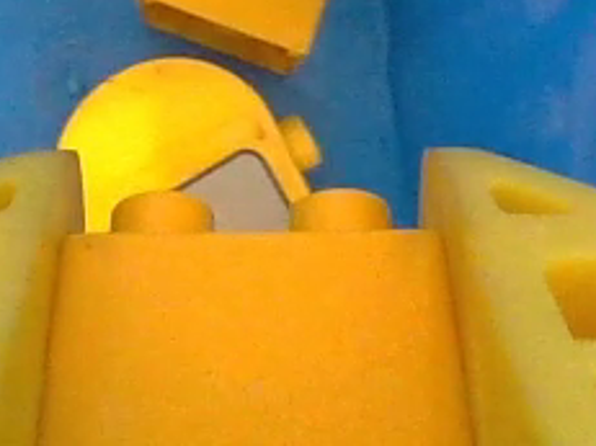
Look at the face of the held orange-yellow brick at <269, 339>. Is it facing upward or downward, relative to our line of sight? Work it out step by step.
Normal (right, down, forward): x=0.06, y=-0.33, z=-0.94
Result: upward
